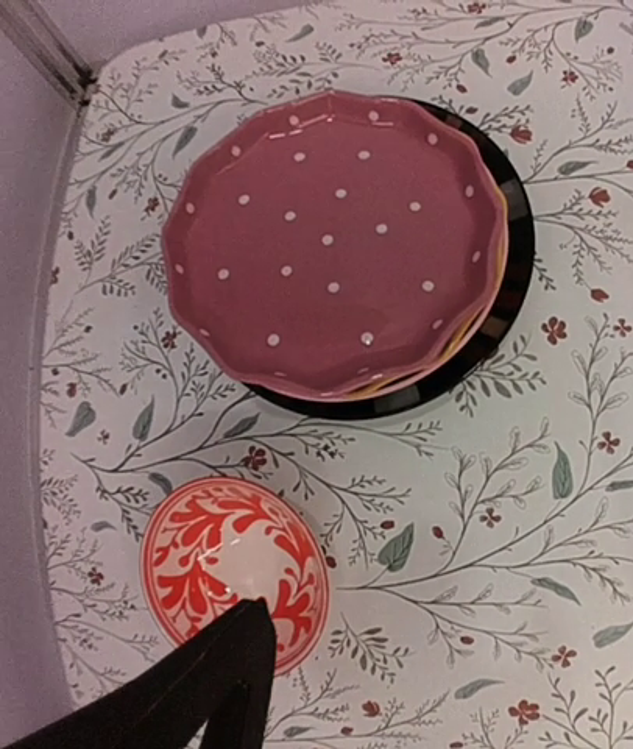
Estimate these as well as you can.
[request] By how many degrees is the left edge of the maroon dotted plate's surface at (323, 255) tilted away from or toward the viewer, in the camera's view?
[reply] 9° away.
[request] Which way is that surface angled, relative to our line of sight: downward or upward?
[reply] Up.
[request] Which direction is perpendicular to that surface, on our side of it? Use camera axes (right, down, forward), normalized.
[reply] (-0.16, -0.23, -0.96)
